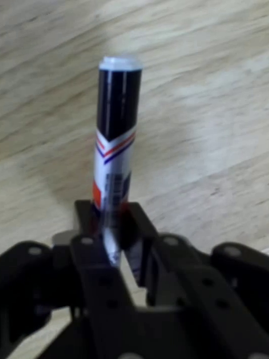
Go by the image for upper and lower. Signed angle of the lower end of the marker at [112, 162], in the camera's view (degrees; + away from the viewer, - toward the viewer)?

26

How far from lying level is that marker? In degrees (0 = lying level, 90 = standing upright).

6°

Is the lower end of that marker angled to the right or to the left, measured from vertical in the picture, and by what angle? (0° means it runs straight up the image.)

3° left

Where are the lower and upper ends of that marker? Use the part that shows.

[106, 264] and [118, 57]

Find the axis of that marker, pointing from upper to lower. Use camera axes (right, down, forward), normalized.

[-0.08, 0.89, 0.45]

